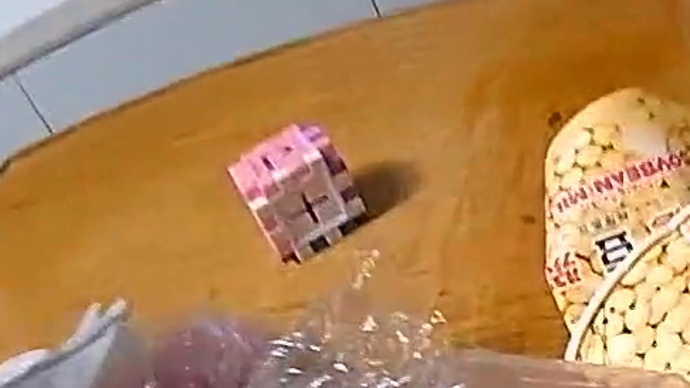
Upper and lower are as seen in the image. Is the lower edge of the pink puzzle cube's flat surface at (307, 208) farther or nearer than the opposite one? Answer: Farther.
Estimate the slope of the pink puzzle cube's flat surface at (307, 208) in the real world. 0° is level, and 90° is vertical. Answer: 90 deg.
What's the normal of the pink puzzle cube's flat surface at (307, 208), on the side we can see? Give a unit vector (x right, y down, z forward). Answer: (0.28, 0.39, -0.88)
